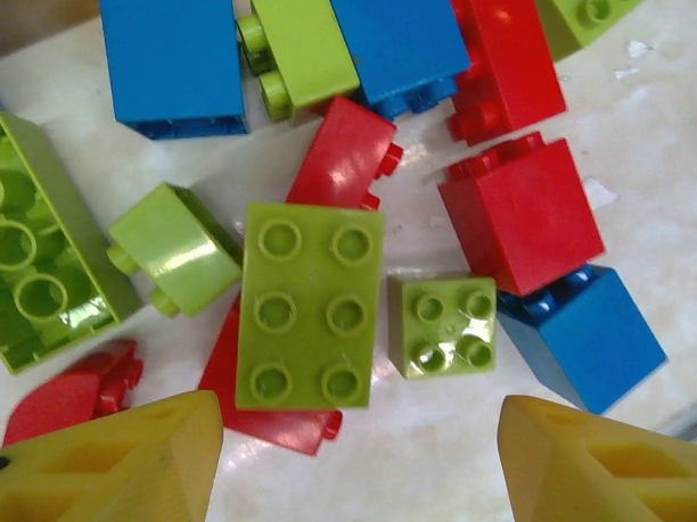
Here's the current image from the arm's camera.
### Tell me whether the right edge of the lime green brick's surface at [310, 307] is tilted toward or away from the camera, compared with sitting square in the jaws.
Away.

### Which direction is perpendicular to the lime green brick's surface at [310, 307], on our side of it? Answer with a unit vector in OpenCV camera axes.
[0.12, 0.07, -0.99]

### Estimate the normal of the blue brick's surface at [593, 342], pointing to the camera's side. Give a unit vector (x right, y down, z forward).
[0.11, 0.11, -0.99]

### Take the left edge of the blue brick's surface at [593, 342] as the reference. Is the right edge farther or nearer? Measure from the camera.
Farther.

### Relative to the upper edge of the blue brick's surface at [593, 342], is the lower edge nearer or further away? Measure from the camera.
Further away.

